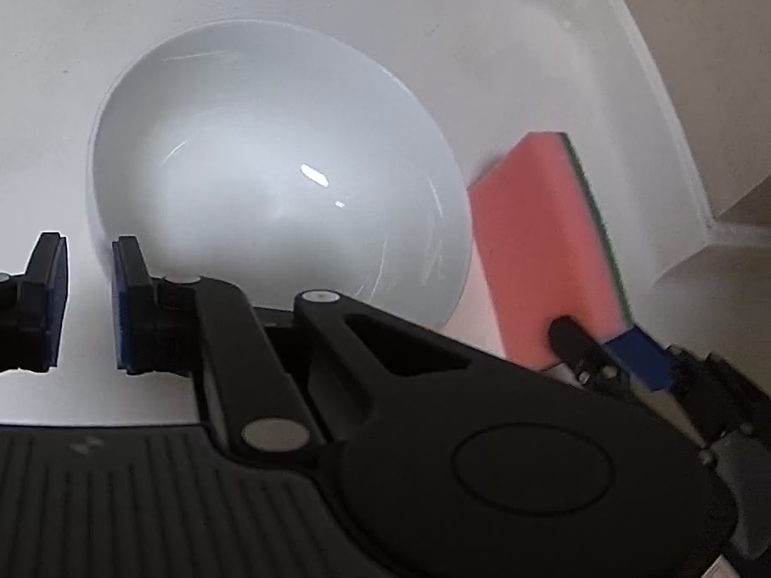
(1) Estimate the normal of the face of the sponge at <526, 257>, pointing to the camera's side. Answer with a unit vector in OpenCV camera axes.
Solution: [-0.81, 0.07, -0.58]
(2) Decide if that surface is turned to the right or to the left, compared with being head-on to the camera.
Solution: To the left
